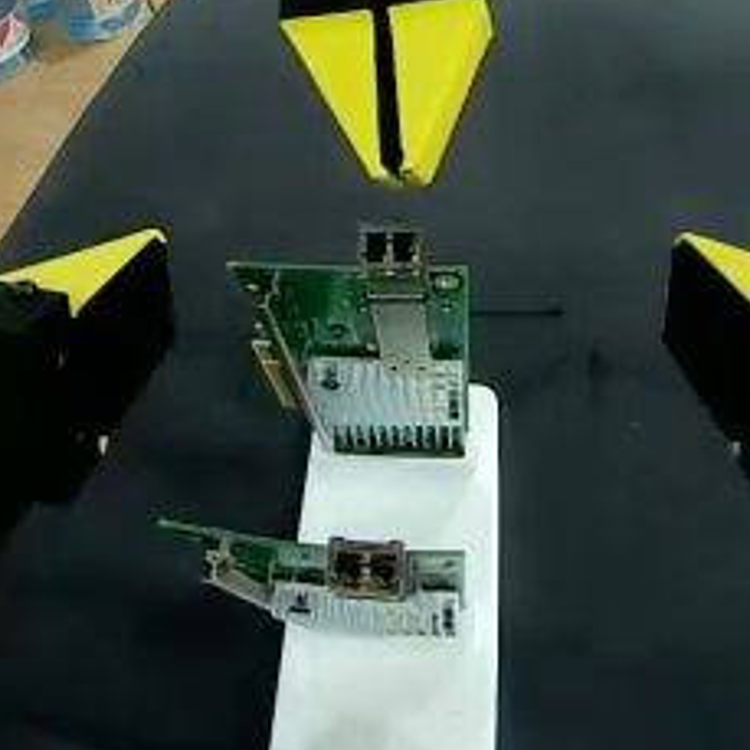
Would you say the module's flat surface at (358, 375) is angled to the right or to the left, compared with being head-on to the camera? left
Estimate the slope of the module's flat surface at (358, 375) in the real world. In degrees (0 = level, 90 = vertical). 87°
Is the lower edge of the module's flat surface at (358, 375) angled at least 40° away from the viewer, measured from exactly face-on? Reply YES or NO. YES
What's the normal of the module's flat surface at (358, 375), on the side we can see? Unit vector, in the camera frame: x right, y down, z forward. [-0.10, 0.87, -0.48]
